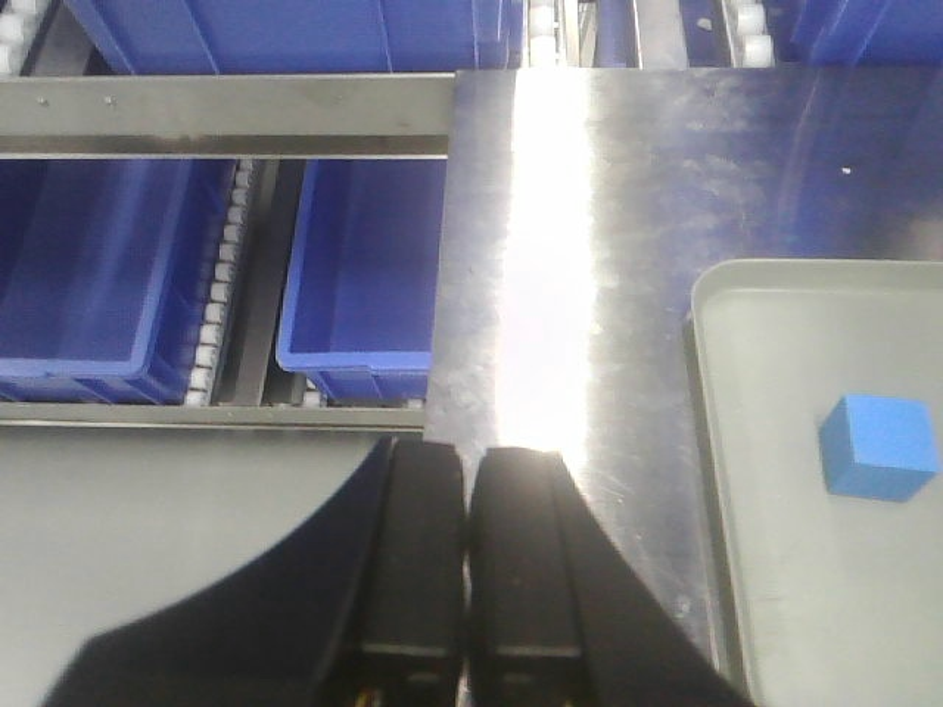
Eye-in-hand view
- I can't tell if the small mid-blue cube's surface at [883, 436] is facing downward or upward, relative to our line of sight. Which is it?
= up
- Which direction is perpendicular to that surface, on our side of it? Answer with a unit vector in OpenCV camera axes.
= (-0.01, -0.53, -0.85)
